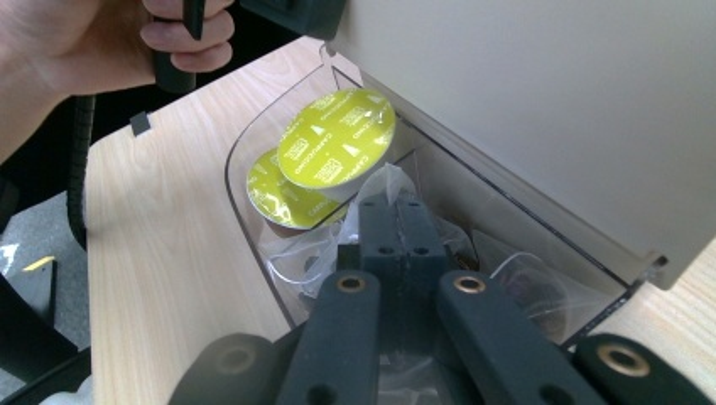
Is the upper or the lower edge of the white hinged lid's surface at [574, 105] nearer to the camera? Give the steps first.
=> Normal (right, down, forward): (-0.86, 0.41, -0.31)
Result: Upper
